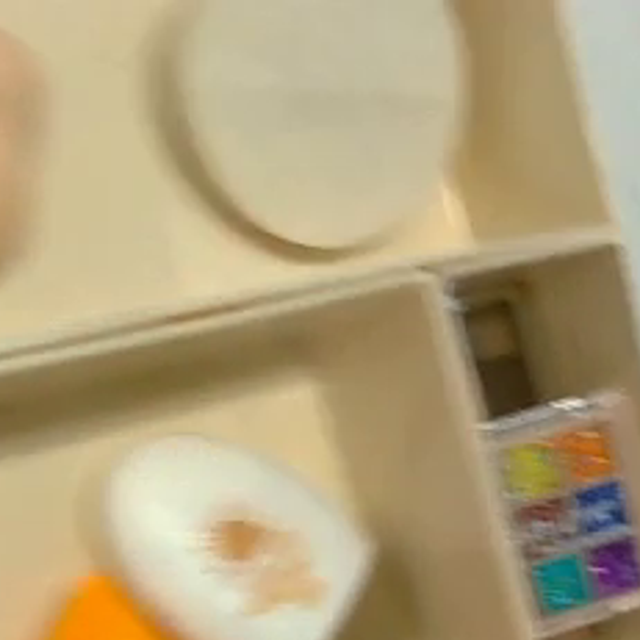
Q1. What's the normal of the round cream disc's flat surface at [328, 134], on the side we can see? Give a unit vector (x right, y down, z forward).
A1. (0.48, 0.20, -0.86)

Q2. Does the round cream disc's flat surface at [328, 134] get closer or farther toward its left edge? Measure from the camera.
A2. closer

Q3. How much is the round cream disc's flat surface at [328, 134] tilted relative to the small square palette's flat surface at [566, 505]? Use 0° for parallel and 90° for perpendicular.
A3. 30°

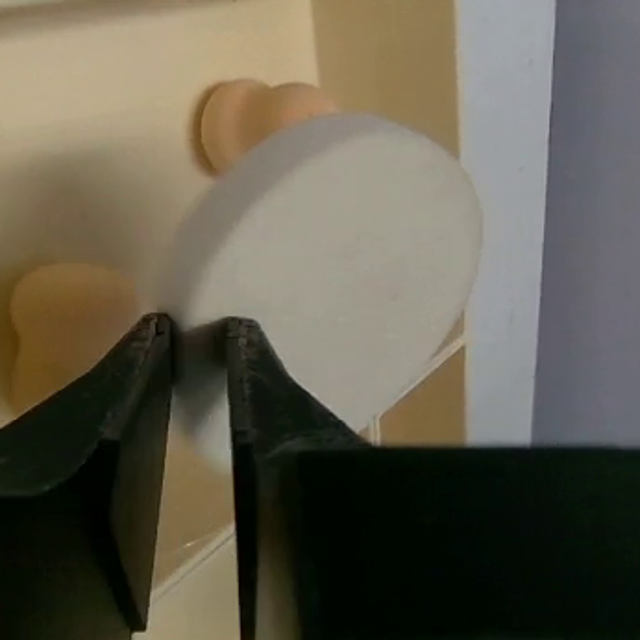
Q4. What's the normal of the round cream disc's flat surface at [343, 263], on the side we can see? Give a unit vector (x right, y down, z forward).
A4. (0.62, 0.38, -0.69)

